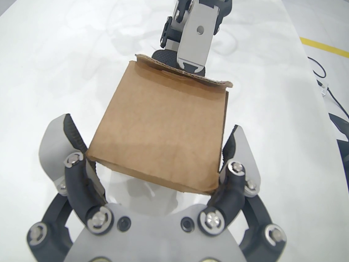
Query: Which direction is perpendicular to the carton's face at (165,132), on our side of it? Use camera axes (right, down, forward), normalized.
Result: [0.21, -0.36, -0.91]
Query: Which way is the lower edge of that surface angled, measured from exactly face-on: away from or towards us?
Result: Towards.
